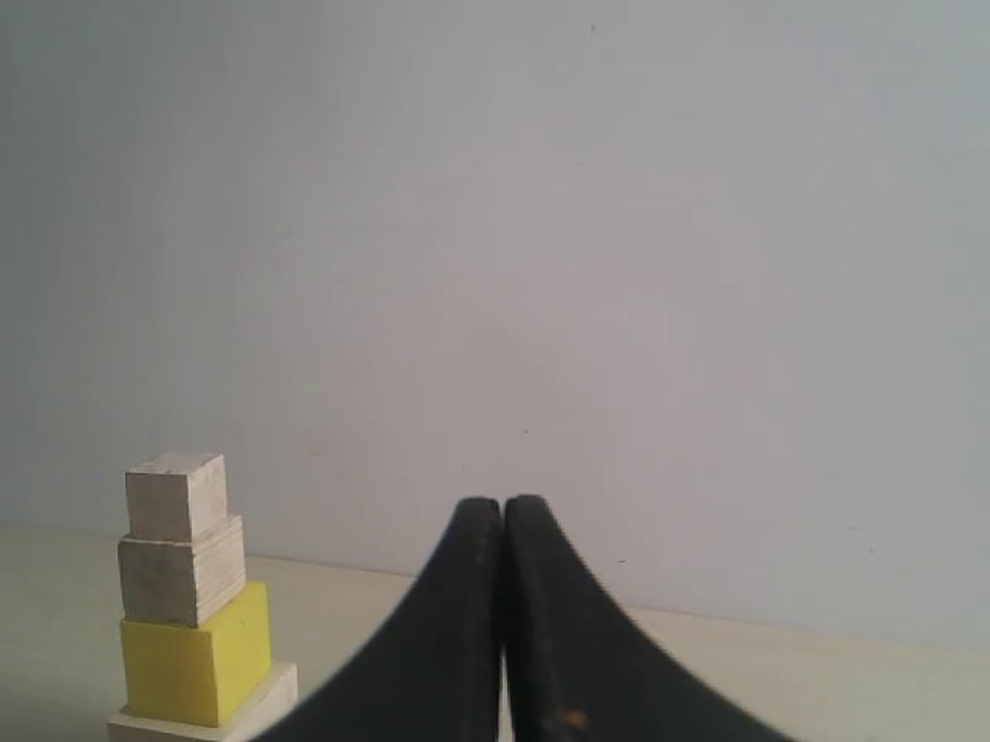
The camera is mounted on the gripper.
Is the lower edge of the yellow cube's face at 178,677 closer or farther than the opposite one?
farther

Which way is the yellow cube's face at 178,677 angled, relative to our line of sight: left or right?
left

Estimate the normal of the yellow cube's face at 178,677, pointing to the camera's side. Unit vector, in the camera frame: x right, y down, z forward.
x=-0.27, y=0.15, z=-0.95

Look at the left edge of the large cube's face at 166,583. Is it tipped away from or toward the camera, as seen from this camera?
away

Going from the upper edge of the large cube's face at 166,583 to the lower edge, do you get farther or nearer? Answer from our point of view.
farther

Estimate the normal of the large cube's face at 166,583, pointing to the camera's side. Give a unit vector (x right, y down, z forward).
x=-0.28, y=0.22, z=-0.93

